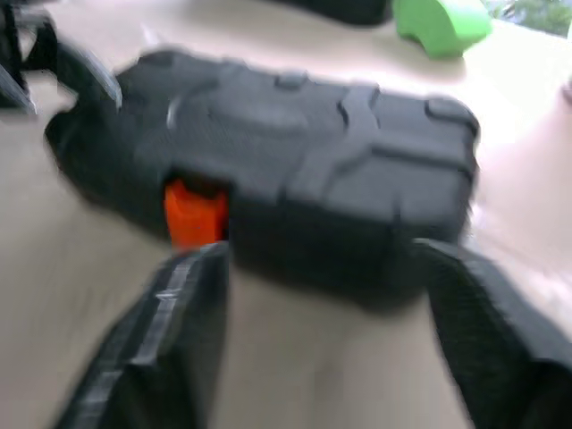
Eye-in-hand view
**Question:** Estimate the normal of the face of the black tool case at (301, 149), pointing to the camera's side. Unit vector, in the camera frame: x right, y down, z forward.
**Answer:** [-0.03, -0.66, -0.75]

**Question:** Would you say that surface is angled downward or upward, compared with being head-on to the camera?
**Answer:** Up

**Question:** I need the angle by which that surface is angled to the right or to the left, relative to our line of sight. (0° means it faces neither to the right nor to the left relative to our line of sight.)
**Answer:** 0°

